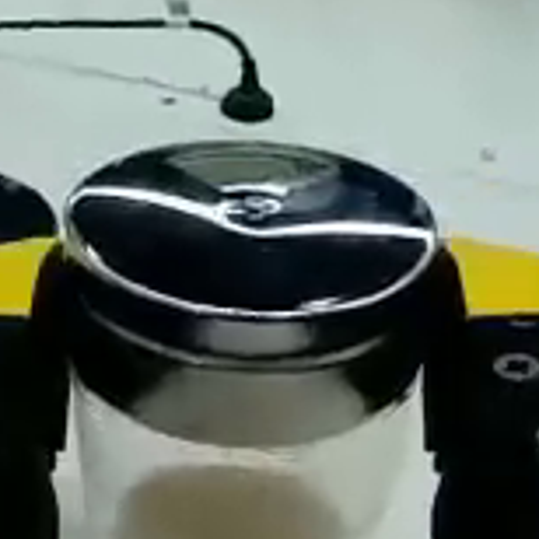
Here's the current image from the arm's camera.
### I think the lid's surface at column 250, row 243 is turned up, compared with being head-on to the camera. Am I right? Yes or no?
Yes

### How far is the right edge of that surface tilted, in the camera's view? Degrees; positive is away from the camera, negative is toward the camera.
6

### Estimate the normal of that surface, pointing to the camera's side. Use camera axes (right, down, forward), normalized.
x=0.07, y=-0.79, z=-0.61

